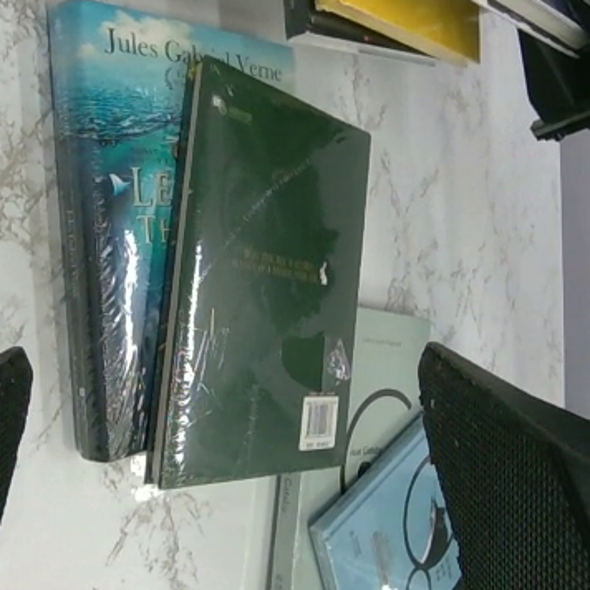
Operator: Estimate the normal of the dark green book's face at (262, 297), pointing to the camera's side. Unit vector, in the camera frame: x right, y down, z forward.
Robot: x=0.76, y=0.04, z=-0.64
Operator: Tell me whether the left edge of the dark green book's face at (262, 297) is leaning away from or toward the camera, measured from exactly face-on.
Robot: Toward
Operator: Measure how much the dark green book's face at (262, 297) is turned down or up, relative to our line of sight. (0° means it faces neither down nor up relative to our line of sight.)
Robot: Down by 3°
